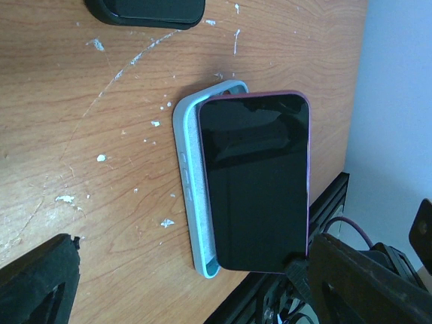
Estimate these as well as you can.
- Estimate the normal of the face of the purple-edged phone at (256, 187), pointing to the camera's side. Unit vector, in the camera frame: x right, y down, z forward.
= [-0.14, 0.44, -0.88]
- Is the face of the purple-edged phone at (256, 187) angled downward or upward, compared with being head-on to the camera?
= Down.
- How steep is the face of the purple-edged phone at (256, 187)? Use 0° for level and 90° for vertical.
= 62 degrees.
